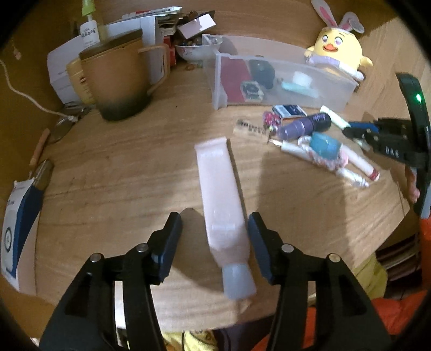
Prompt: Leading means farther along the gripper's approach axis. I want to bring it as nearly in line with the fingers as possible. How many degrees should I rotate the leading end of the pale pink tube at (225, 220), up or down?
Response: Turn it down by 42°.

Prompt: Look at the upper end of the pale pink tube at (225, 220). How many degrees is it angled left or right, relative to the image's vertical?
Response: Left by 10°.

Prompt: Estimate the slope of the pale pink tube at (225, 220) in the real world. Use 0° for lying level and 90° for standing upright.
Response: 0°.

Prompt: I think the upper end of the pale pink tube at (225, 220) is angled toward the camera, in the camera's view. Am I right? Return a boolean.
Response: False

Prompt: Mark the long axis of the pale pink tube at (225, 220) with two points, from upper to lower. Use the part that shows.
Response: (211, 139) and (239, 300)

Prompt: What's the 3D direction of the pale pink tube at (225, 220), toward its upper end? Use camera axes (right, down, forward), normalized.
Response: [-0.14, -0.83, 0.53]

